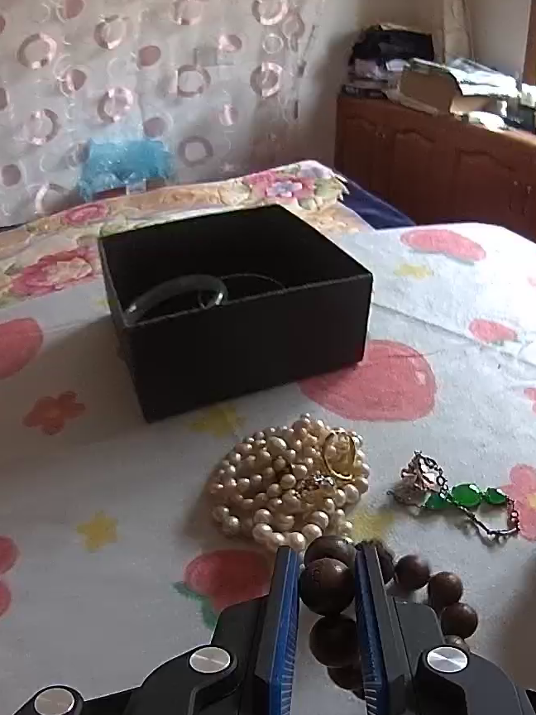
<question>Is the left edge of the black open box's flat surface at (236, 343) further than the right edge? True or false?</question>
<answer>false</answer>
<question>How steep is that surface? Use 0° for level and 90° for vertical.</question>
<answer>89 degrees</answer>
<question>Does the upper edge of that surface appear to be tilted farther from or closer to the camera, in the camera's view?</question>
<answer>closer to the camera</answer>
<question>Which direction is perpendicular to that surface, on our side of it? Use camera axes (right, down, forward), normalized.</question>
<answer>x=0.39, y=0.53, z=-0.75</answer>
